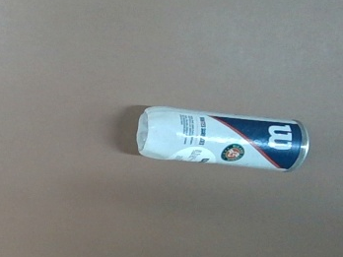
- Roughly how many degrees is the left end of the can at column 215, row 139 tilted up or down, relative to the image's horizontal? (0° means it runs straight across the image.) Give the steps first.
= Ends: left column 137, row 129; right column 307, row 150
Result: Up by 7 degrees
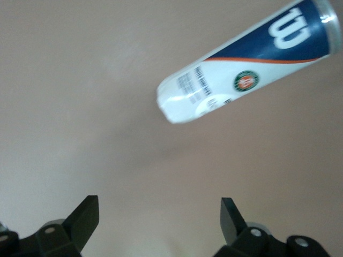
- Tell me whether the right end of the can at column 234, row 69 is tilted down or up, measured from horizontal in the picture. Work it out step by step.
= Ends: right column 336, row 14; left column 160, row 109
Result: Up
